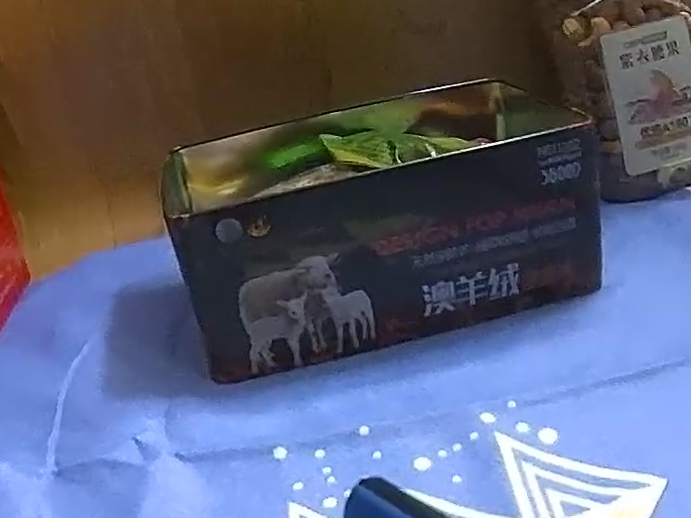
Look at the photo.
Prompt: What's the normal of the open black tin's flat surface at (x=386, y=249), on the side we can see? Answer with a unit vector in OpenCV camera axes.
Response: x=0.20, y=0.35, z=-0.92

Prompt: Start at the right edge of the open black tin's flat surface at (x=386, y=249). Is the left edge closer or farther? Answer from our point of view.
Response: closer

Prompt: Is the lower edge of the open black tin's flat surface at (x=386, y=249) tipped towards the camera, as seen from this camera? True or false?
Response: false

